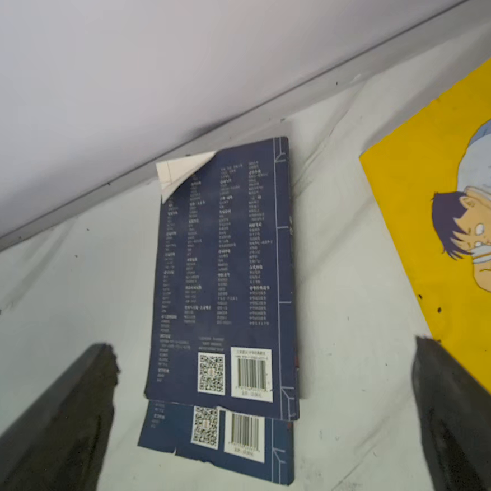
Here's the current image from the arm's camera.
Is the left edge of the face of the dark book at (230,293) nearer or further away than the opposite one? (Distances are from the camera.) further away
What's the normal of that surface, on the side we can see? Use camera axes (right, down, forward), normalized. x=-0.53, y=-0.08, z=-0.85
